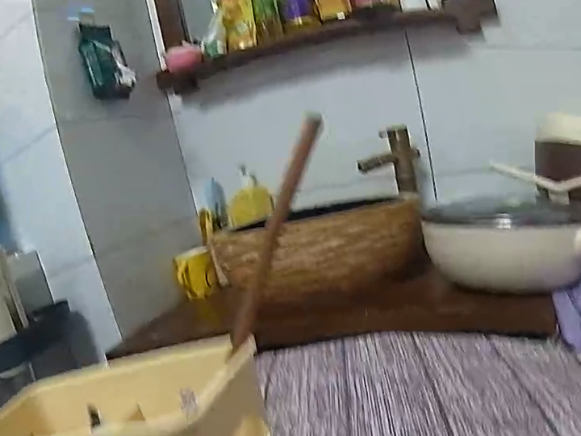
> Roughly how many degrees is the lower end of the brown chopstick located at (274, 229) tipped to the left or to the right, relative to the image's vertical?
19 deg left.
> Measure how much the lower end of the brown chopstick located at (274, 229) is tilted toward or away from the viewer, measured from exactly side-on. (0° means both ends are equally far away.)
8 deg toward.
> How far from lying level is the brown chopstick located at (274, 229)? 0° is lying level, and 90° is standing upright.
57 deg.
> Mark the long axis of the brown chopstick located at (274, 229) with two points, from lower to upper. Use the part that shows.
(238, 349) and (317, 114)
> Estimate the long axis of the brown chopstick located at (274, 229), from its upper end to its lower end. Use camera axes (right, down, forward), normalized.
[-0.29, 0.94, -0.17]
